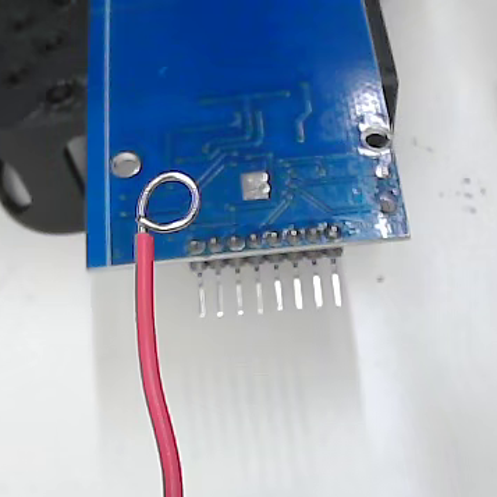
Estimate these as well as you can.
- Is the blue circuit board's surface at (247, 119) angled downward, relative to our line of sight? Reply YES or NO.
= NO
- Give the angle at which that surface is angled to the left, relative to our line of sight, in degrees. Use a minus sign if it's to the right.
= 4
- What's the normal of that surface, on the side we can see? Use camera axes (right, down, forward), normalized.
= [-0.06, -0.44, -0.89]
